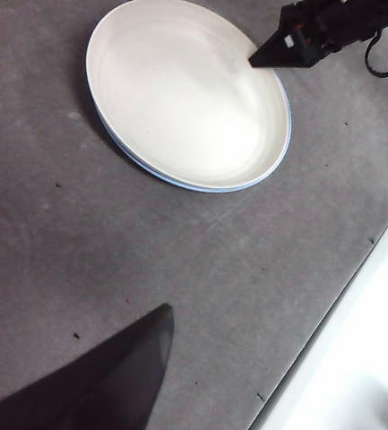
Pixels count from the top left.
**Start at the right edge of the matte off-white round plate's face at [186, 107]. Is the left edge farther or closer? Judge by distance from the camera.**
Closer

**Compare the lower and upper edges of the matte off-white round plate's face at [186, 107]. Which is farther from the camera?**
Upper

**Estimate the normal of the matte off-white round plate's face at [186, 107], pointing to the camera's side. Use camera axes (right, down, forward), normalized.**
[0.32, -0.35, -0.88]

